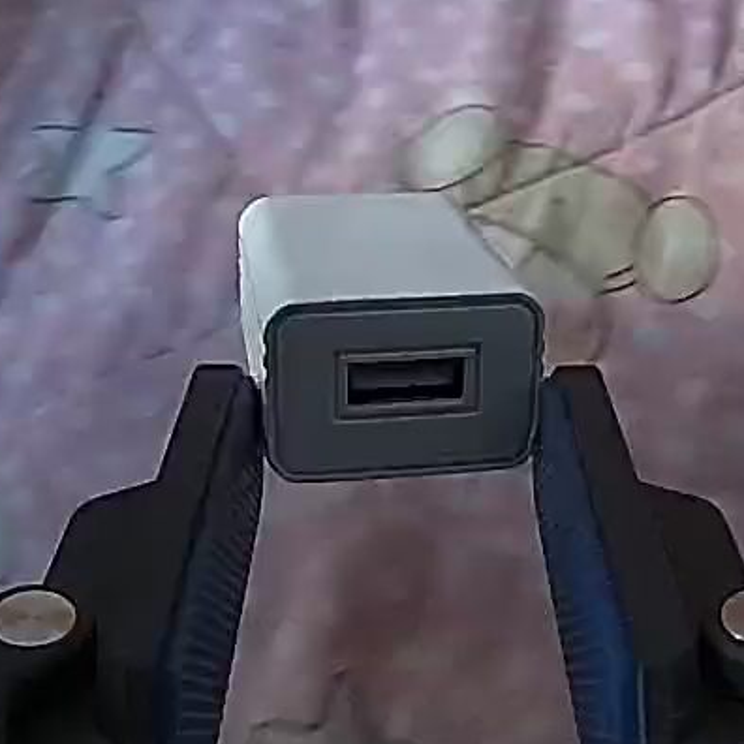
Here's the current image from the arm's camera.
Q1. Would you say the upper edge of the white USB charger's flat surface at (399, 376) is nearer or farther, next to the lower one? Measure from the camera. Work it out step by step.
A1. Normal (right, down, forward): x=0.10, y=0.34, z=-0.93
Result: Nearer.

